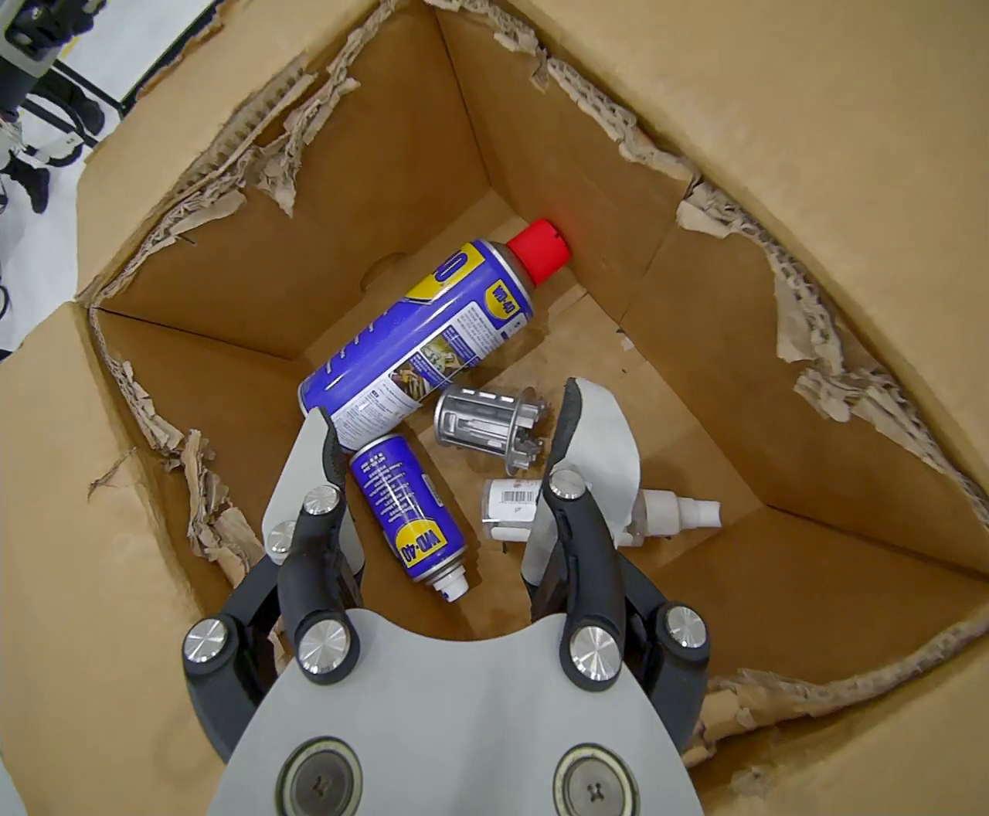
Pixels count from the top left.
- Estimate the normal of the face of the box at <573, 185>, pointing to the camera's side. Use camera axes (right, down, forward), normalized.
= (-0.78, 0.61, 0.11)
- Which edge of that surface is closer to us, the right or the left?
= right
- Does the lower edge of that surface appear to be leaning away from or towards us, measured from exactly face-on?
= away
